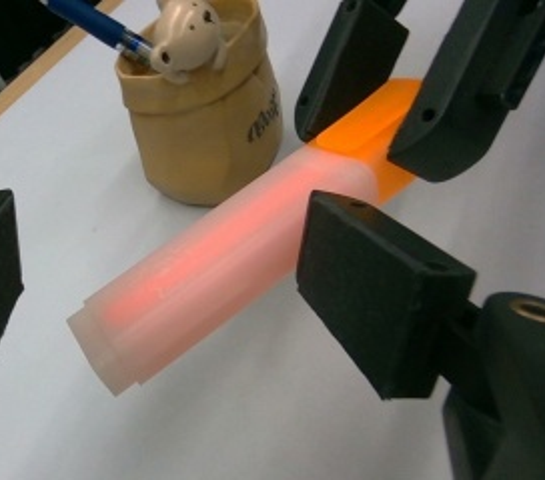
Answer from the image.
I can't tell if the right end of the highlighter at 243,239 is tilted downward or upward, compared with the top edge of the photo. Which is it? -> up
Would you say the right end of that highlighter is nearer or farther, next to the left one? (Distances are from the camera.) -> farther
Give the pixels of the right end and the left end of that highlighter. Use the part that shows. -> 425,88 and 90,366
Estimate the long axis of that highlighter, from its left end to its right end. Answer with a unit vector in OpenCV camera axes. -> x=0.73, y=-0.63, z=0.27
